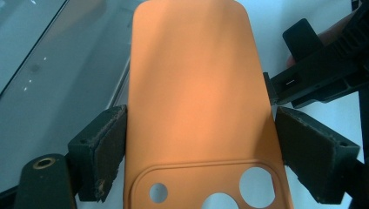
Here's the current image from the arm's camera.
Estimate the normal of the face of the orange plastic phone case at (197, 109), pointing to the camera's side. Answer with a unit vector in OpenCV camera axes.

x=0.03, y=-0.37, z=-0.93

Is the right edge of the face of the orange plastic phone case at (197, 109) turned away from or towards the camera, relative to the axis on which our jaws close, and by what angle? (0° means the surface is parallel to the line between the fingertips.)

Away by 2 deg.

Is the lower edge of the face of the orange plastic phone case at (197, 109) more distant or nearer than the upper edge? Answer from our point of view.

Nearer.

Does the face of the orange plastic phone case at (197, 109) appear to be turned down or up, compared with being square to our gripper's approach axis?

Up.

